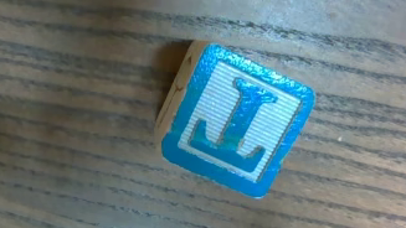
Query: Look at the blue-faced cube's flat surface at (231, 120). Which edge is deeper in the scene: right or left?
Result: right
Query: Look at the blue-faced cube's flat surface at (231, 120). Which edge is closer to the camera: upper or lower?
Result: upper
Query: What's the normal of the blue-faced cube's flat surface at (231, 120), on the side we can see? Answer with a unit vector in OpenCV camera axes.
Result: x=0.12, y=0.17, z=-0.98
